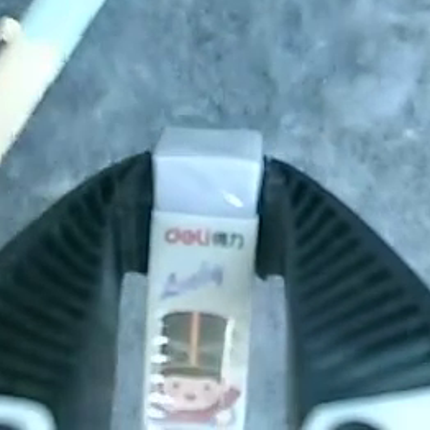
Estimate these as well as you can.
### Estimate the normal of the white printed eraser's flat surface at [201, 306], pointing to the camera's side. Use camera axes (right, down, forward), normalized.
[-0.06, 0.37, -0.93]

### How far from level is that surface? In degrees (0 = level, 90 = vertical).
9°.

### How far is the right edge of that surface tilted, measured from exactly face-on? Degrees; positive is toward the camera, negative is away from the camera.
5

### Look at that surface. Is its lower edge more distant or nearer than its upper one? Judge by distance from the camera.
More distant.

